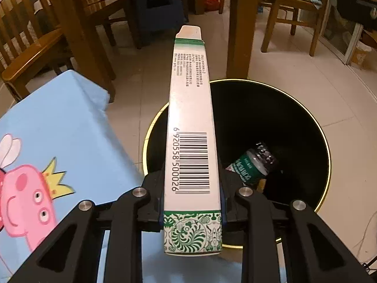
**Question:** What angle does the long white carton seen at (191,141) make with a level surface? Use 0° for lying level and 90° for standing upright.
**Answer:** 8°

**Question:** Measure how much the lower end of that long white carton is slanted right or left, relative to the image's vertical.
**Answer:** right by 2°

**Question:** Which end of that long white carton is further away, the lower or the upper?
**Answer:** upper

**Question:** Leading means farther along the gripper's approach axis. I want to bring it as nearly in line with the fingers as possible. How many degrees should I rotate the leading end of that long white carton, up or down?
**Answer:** turn it down by 41°

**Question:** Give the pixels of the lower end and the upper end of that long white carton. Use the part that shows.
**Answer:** (194,256) and (188,25)

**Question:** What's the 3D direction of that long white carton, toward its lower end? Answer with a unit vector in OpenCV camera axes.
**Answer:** (0.01, 0.91, -0.42)

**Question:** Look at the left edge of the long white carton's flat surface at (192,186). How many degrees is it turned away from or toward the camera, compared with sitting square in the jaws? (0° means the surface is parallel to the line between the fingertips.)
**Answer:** toward by 1°

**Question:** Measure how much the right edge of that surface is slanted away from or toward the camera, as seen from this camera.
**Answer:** away by 3°

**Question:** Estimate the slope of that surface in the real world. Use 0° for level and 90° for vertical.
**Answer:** 9°

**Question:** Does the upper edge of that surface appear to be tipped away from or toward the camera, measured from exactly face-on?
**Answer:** away

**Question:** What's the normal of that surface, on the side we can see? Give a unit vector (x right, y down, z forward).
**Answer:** (0.03, -0.44, -0.90)

